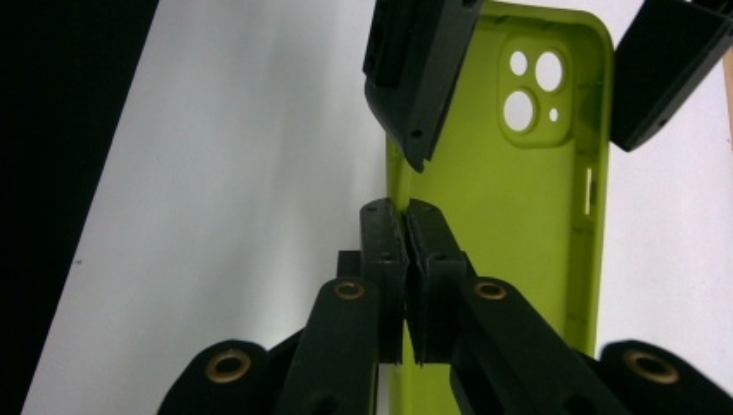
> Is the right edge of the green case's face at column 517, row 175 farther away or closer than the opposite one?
farther away
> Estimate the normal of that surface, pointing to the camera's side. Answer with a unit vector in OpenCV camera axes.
[0.24, 0.17, -0.96]
